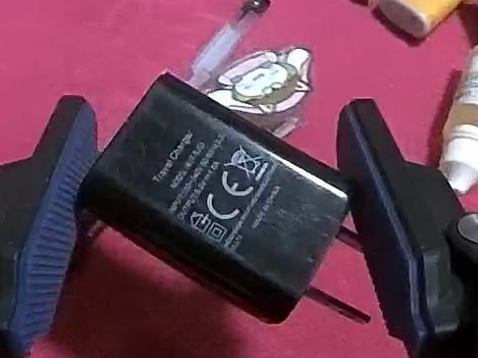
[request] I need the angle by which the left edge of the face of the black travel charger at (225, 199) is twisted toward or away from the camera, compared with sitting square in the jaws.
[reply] away by 2°
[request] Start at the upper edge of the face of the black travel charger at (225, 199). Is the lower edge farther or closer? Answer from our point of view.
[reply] closer
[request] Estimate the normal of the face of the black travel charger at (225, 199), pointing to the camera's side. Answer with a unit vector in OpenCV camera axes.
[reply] x=0.02, y=-0.28, z=-0.96
